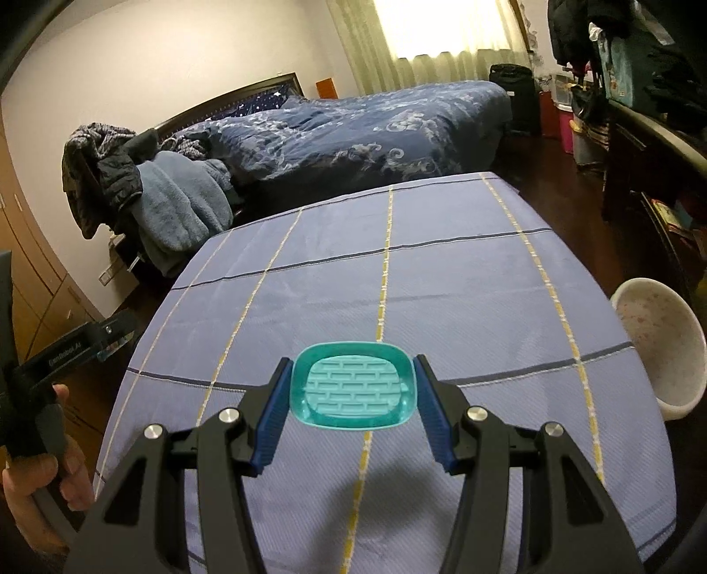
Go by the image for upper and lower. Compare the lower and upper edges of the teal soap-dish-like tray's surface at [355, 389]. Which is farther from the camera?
The upper edge
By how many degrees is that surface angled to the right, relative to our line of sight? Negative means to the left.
0
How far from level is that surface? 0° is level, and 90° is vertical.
17°
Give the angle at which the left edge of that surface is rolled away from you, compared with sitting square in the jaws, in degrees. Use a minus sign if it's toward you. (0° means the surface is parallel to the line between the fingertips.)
1
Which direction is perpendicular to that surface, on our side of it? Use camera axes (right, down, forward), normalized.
(-0.01, -0.63, -0.77)
